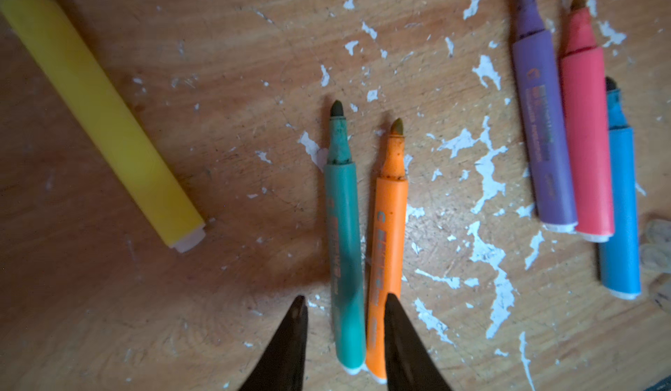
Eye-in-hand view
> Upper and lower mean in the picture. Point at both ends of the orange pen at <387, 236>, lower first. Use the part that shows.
<372, 380> and <400, 118>
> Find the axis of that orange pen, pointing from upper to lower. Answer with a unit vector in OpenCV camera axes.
x=-0.08, y=0.97, z=0.21
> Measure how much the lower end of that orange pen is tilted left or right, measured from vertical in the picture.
Left by 6°.
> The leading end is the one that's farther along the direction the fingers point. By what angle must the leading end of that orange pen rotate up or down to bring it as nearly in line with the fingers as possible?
Turn it down by 71°.
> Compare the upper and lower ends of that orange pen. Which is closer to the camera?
The upper end.
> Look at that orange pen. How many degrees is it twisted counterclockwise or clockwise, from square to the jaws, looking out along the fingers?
Clockwise by 5°.
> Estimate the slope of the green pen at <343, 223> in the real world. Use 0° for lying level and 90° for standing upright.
1°.
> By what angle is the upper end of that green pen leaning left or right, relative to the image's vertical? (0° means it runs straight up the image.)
Left by 3°.
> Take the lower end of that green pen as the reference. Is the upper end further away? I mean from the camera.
No.
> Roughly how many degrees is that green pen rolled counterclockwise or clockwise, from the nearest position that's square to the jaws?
Counterclockwise by 4°.
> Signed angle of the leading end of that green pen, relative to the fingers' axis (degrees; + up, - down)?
71
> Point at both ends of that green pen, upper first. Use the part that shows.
<335, 100> and <352, 374>
